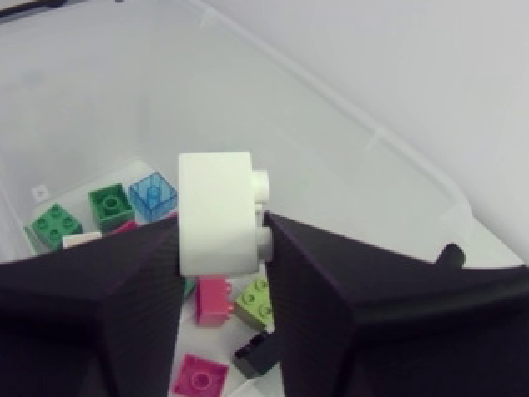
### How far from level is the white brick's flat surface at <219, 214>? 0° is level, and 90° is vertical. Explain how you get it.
Normal (right, down, forward): x=0.10, y=-0.16, z=-0.98
Up: x=0.23, y=-0.60, z=-0.77
Result: 29 degrees

